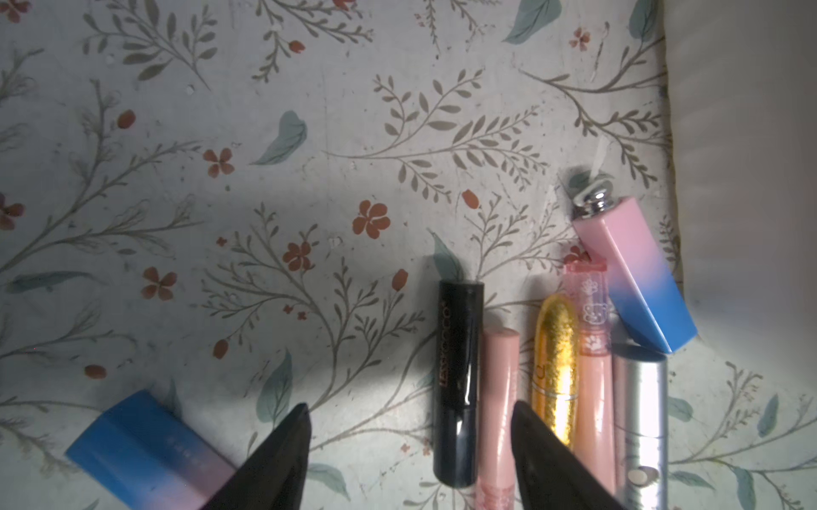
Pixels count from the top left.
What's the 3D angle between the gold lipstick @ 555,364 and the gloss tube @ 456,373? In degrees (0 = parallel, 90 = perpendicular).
3°

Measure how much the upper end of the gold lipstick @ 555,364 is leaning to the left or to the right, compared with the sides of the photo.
1° to the right

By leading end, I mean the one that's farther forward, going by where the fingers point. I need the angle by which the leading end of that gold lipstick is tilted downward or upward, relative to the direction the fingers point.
63° upward

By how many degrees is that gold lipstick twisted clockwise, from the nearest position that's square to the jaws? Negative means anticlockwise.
1

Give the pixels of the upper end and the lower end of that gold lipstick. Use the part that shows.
555,293 and 554,444

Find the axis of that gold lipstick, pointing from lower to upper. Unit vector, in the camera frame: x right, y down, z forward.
x=0.01, y=-1.00, z=0.00

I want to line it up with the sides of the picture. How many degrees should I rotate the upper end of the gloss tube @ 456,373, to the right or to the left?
turn it 1° to the left

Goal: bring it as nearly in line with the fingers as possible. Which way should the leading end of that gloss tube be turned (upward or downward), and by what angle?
turn it 66° downward

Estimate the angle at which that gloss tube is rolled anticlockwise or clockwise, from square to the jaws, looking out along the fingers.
1° clockwise

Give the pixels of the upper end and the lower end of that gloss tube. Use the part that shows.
458,281 and 454,487

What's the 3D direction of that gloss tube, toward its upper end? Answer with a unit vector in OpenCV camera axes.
x=0.01, y=-1.00, z=-0.05

